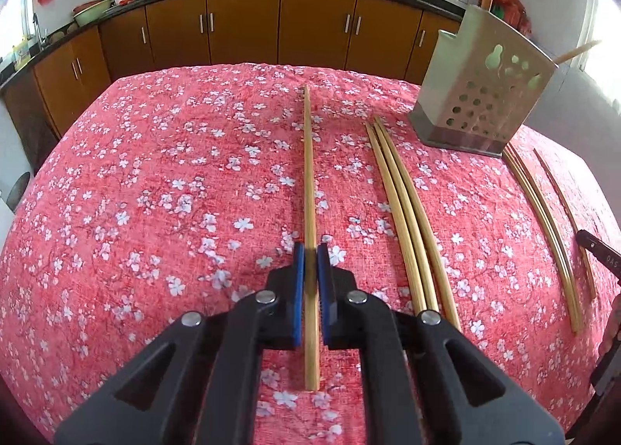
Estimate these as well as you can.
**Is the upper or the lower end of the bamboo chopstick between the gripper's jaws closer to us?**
lower

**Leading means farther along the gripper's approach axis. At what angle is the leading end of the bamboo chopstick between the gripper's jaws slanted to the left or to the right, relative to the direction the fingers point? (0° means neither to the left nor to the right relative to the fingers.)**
1° left

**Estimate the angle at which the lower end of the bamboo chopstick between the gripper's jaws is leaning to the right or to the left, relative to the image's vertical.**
1° right

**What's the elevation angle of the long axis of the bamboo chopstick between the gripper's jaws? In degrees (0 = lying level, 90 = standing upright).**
1°

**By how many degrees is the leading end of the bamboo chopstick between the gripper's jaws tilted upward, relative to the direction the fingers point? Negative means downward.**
35

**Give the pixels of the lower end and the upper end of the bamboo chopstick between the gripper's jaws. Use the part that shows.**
(313, 390) and (306, 85)

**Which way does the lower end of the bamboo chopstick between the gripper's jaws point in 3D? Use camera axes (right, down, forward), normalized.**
x=0.02, y=0.84, z=-0.54

